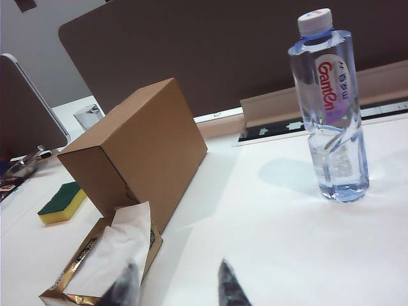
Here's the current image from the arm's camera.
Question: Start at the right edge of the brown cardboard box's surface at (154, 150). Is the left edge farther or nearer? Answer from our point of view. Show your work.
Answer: Normal (right, down, forward): [0.86, -0.13, -0.50]
Result: Nearer

